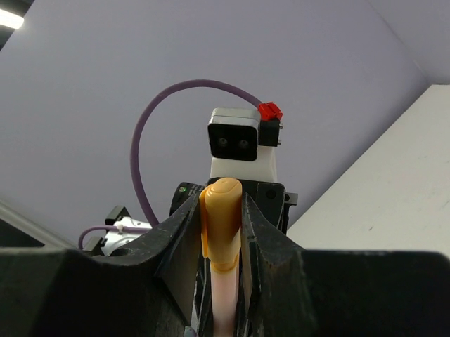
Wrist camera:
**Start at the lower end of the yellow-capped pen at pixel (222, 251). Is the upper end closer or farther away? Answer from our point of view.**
closer

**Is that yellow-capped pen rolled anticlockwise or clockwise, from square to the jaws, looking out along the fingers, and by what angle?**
anticlockwise by 1°

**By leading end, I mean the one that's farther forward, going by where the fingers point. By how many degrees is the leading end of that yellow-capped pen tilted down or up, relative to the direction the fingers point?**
up by 63°

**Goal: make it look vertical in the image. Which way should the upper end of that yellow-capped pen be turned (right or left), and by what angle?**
turn it right by 3°

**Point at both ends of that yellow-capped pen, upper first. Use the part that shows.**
(219, 178) and (226, 336)

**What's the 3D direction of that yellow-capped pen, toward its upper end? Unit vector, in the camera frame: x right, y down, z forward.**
[-0.03, -0.91, -0.40]

